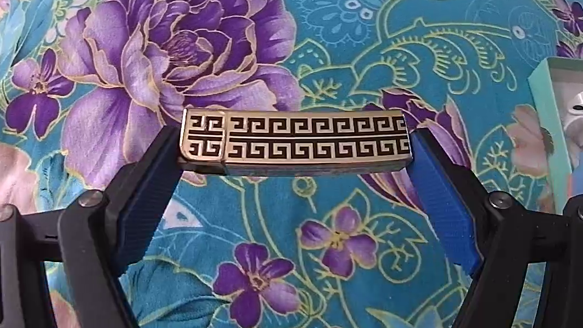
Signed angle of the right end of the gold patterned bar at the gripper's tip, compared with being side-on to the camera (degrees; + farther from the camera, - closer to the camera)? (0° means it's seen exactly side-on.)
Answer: 5
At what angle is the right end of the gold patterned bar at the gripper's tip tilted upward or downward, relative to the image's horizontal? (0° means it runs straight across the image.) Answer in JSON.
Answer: {"direction": "none", "degrees": 0}
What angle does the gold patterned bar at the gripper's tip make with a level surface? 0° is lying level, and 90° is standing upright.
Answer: 0 deg.
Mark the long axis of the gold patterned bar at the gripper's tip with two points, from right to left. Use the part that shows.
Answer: 411,140 and 179,141
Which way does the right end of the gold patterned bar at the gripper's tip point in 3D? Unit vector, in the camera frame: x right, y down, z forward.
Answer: x=1.00, y=-0.01, z=0.07
